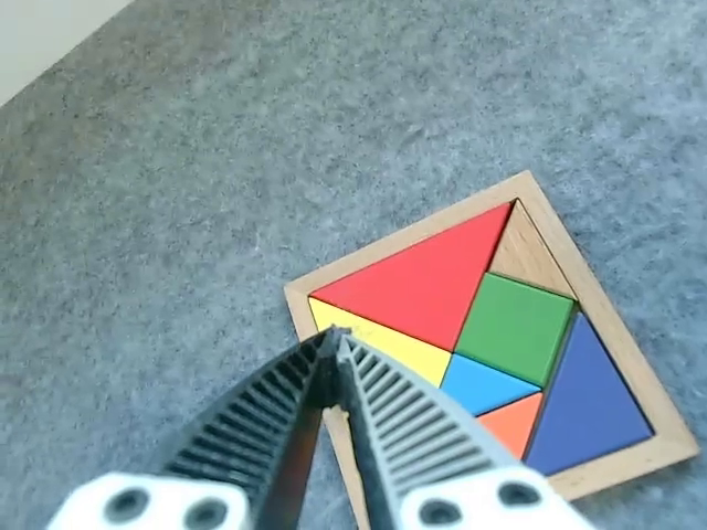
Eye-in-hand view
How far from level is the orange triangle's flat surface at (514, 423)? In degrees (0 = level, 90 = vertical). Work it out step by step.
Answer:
Normal (right, down, forward): [-0.23, -0.29, -0.93]
Up: [-0.28, -0.33, -0.90]
Result: 4 degrees
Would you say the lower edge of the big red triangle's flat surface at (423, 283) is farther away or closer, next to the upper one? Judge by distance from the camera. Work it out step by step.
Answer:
Normal (right, down, forward): [-0.28, -0.33, -0.90]
Result: Closer
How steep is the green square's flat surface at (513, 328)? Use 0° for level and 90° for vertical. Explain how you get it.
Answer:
Normal (right, down, forward): [-0.26, -0.32, -0.91]
Up: [-0.28, -0.33, -0.90]
Result: 1 degree
